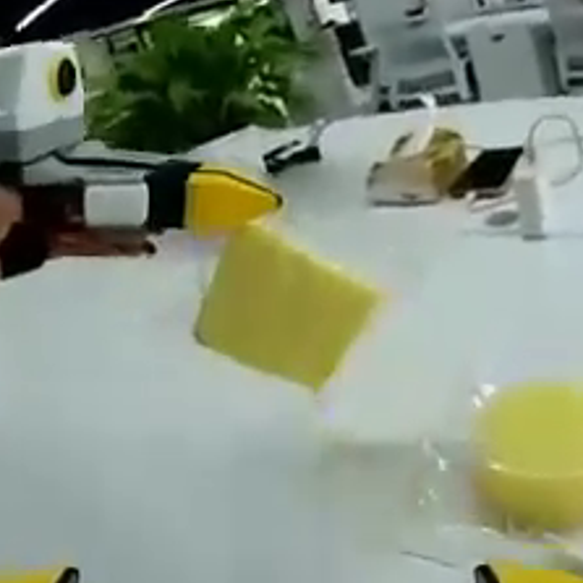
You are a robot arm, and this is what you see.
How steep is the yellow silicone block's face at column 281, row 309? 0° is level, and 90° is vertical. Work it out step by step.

Normal (right, down, forward): [-0.02, 0.26, -0.96]
Up: [-0.31, -0.84, -0.44]
Result: 78 deg

